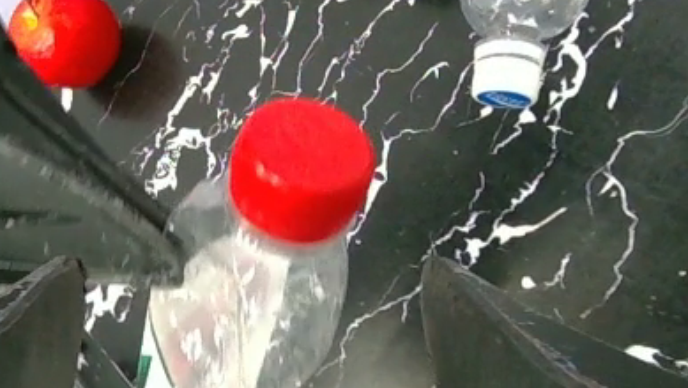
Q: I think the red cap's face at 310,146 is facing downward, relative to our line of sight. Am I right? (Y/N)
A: N
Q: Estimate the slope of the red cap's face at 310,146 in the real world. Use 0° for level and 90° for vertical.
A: 49°.
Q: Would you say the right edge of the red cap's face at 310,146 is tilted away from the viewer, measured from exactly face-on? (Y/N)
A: Y
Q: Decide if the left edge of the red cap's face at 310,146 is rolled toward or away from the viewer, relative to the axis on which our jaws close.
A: Toward.
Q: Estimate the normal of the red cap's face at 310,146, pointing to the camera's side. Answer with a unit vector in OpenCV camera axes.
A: (0.26, -0.63, -0.73)
